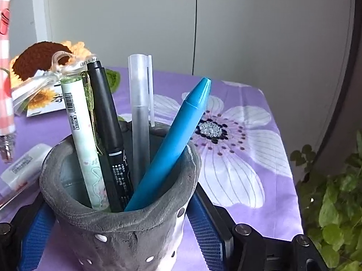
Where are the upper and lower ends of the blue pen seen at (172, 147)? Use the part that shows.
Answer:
(208, 78) and (132, 215)
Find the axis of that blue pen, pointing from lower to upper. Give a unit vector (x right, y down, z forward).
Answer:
x=0.46, y=-0.85, z=-0.24
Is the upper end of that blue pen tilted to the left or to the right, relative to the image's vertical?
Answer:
To the right.
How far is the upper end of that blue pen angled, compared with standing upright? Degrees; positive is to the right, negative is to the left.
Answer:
22
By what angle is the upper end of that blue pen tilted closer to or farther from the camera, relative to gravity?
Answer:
18 degrees farther from the camera.
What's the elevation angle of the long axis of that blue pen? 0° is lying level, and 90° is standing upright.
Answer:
62 degrees.
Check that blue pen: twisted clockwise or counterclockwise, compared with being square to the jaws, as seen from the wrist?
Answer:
Clockwise.
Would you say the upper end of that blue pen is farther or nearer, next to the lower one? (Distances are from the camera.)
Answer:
Nearer.
